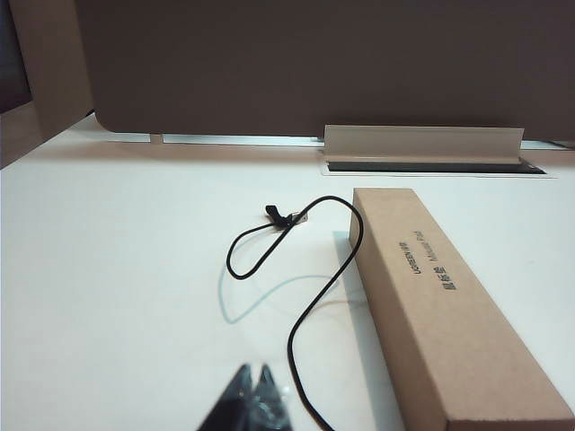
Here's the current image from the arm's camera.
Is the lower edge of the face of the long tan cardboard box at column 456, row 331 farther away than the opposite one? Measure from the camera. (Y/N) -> N
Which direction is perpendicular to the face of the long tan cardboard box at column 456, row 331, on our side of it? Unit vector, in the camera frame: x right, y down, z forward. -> (0.01, -0.89, -0.45)
